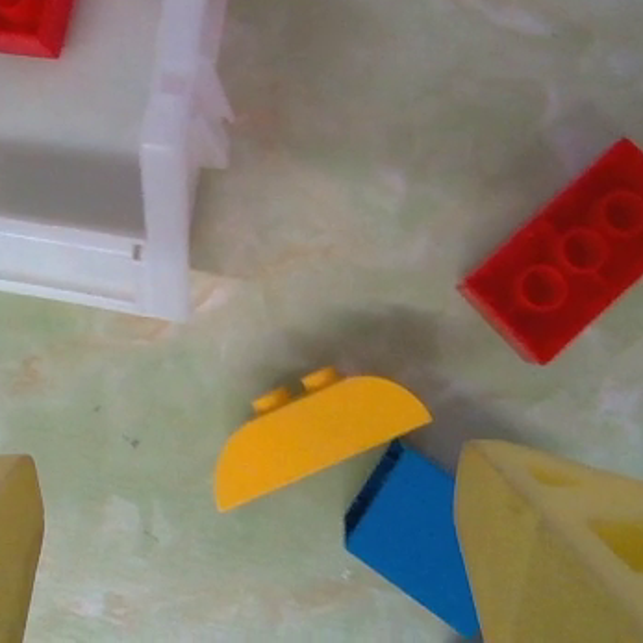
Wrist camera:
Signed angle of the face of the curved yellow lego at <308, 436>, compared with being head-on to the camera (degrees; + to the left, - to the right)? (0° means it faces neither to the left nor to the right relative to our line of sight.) 2
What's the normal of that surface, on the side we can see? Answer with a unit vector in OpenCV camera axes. [-0.02, 0.00, -1.00]
